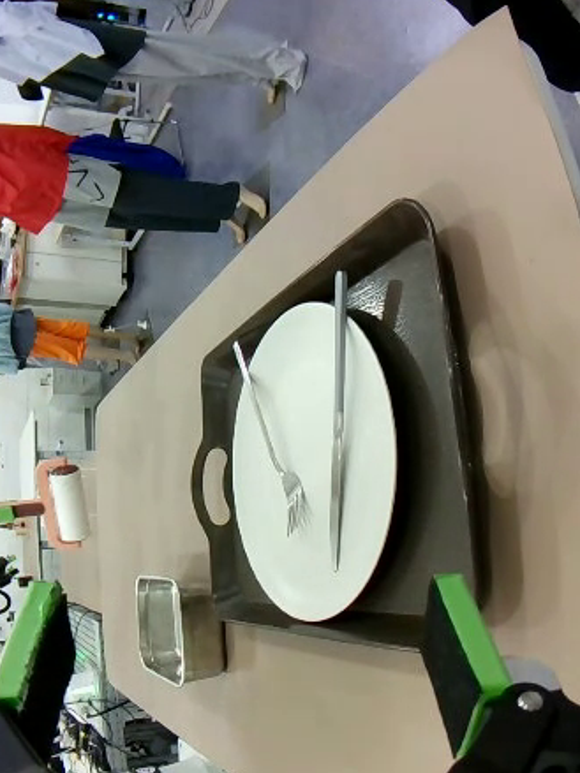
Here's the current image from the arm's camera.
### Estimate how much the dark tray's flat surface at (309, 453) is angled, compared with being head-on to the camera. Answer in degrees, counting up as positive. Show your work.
Normal (right, down, forward): [-0.83, -0.08, -0.55]
Result: 2

